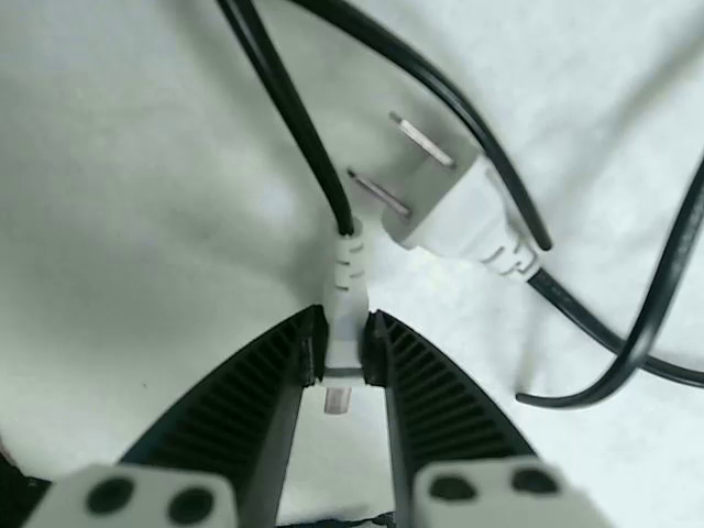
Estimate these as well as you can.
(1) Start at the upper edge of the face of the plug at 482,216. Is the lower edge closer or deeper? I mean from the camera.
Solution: deeper
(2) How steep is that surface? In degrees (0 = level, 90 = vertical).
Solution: 17°
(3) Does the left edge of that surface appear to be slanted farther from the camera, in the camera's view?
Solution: no
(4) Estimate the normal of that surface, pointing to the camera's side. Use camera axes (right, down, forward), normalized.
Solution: [0.30, 0.60, -0.74]
